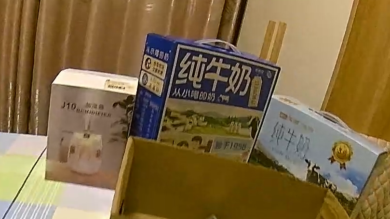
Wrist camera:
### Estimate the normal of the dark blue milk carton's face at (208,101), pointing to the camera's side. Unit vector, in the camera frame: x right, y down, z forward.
x=0.52, y=0.33, z=-0.79

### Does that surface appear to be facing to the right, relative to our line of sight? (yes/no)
yes

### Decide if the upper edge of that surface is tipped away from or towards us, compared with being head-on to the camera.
towards

